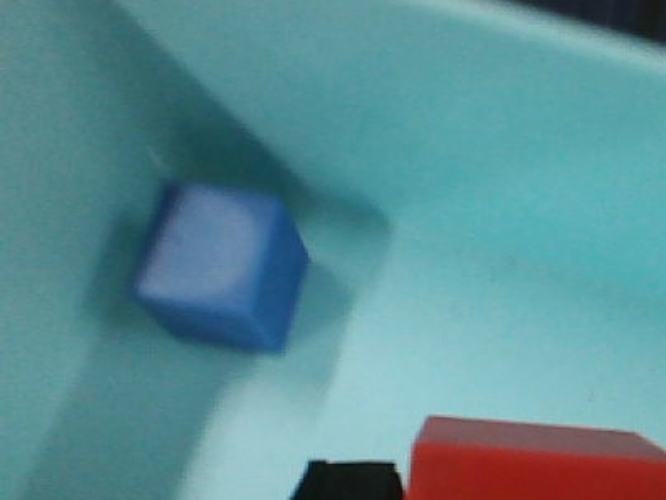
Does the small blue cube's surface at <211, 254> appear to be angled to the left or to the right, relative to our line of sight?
Left
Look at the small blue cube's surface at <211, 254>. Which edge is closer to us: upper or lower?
The lower edge
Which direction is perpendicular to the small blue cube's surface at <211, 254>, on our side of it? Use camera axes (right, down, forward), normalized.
[-0.15, -0.41, -0.90]
